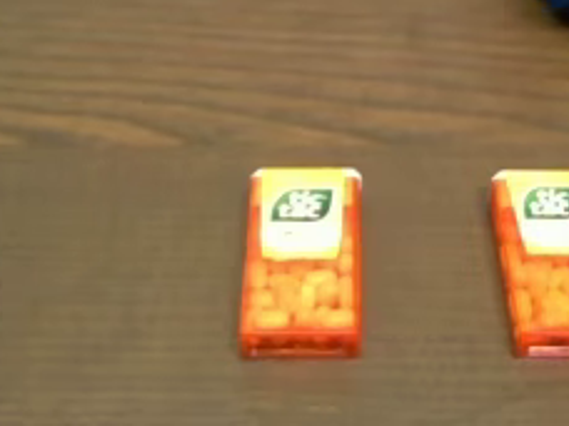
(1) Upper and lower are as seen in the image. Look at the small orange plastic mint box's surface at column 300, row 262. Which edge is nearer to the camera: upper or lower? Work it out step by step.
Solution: Normal (right, down, forward): [-0.05, -0.56, -0.82]
Result: Lower
